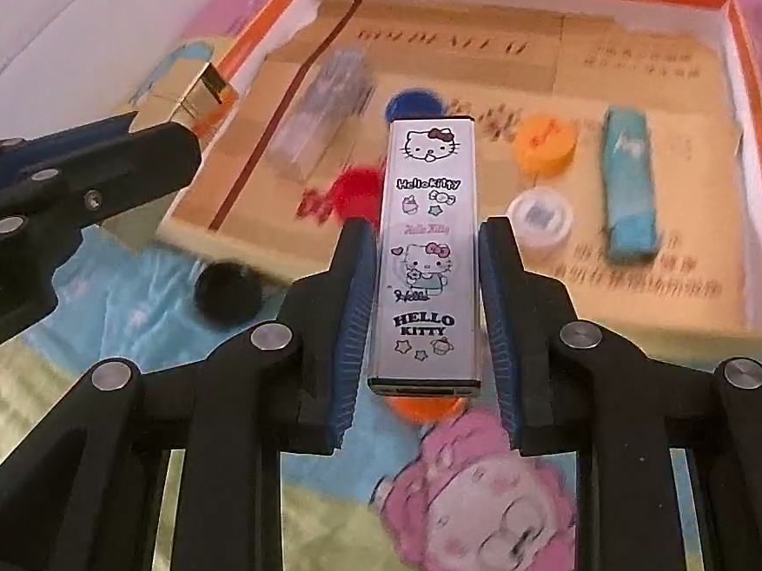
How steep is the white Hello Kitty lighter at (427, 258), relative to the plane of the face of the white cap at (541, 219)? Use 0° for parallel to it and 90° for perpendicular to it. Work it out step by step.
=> Ends: lower (422, 399); upper (432, 115)
Axis, upper to lower (right, down, forward): [-0.08, 0.93, -0.36]
Other normal: [-0.16, -0.40, -0.90]
Result: 2 degrees
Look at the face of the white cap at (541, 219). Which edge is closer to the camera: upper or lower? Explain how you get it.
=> Normal (right, down, forward): [-0.16, -0.40, -0.90]
Result: lower
